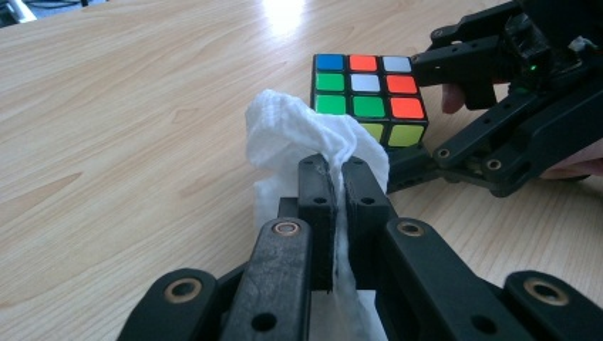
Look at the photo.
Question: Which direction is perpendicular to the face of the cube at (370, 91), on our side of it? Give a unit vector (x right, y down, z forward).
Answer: (0.00, -0.59, -0.81)

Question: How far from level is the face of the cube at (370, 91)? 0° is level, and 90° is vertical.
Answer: 5 deg

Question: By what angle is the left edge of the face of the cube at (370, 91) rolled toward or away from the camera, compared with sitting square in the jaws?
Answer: 0 deg

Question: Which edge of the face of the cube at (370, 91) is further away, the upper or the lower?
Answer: the upper edge

